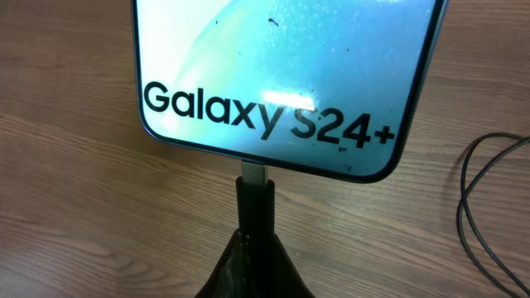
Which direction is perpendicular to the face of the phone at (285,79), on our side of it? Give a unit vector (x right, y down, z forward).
[-0.28, 0.34, -0.90]
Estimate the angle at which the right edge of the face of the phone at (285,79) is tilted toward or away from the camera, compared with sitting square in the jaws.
16 degrees toward
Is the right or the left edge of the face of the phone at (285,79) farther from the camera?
left
